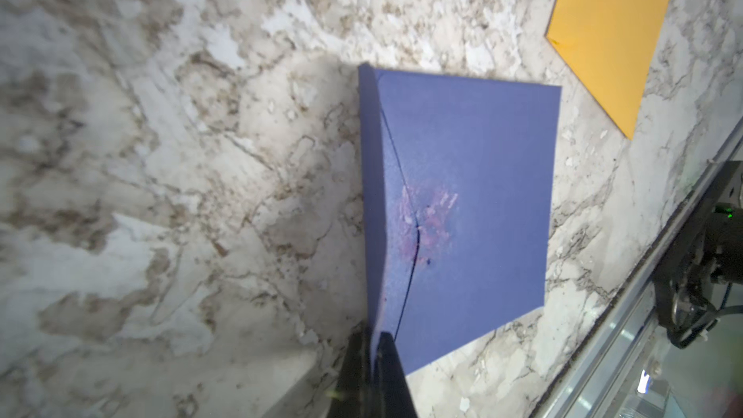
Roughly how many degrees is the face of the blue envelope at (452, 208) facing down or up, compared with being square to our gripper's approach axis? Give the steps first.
Normal (right, down, forward): (0.51, 0.18, -0.84)
Fingers: (-0.02, -0.50, 0.86)
Result: Up by 18°
